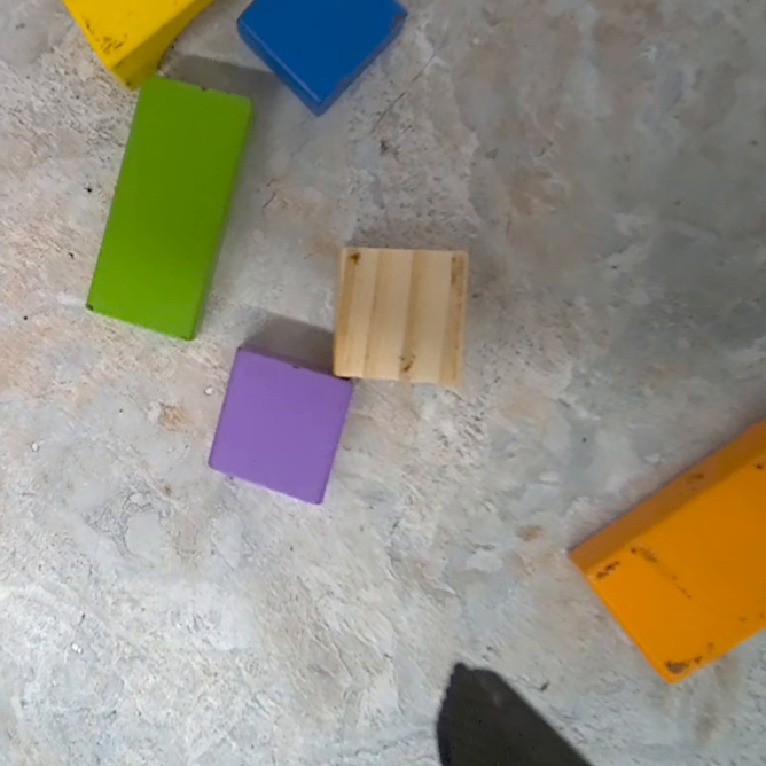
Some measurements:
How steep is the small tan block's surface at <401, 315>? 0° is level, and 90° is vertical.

0 degrees.

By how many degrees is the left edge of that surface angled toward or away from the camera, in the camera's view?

7 degrees toward the camera.

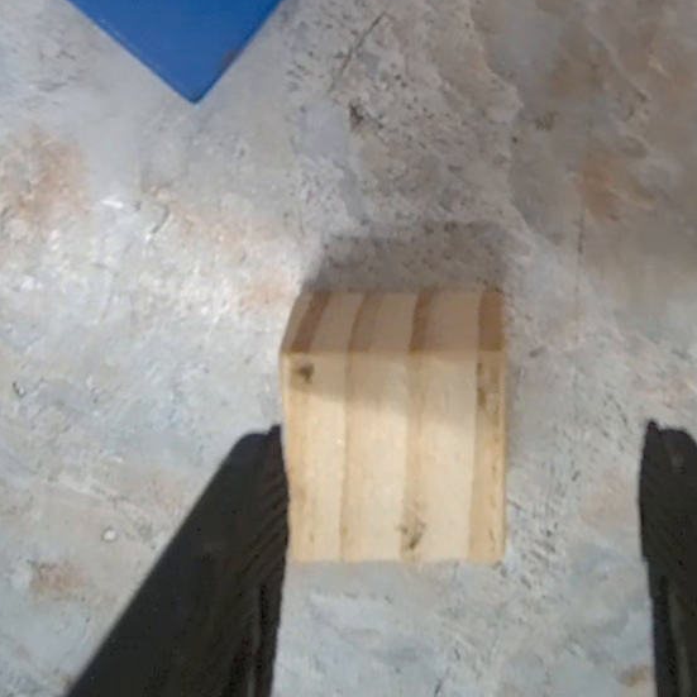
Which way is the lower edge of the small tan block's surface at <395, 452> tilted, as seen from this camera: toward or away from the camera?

Away from the camera.

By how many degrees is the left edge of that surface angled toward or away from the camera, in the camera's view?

6 degrees away from the camera.

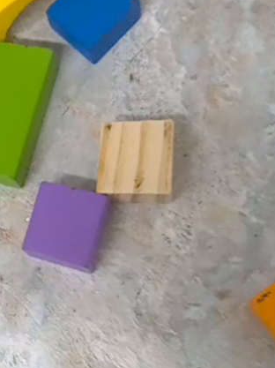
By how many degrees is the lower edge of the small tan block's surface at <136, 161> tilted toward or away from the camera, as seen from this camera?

19 degrees toward the camera.

